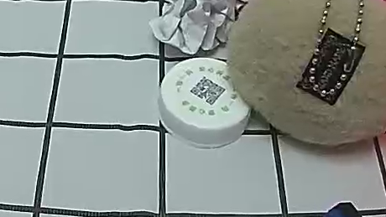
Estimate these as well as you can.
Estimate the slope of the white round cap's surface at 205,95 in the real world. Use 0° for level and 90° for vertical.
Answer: 1 degree.
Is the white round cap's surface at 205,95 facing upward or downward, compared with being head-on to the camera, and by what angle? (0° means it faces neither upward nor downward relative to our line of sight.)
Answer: 38 degrees up.
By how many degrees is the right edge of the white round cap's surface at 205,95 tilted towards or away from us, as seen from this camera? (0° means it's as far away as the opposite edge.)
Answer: 9 degrees away.
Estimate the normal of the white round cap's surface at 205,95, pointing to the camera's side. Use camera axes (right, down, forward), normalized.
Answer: x=0.11, y=-0.59, z=-0.80
